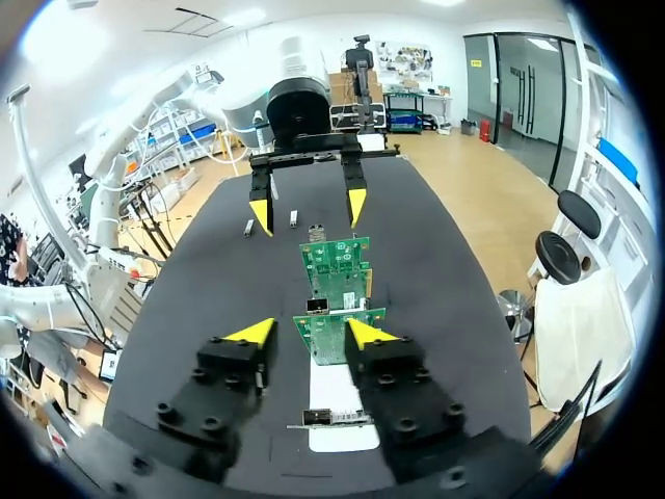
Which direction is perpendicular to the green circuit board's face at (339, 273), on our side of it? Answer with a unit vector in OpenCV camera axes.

x=0.08, y=0.69, z=-0.72

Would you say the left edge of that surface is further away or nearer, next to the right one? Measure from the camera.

Nearer.

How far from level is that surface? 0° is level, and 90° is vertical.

90°.

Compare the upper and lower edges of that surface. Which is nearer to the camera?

Upper.

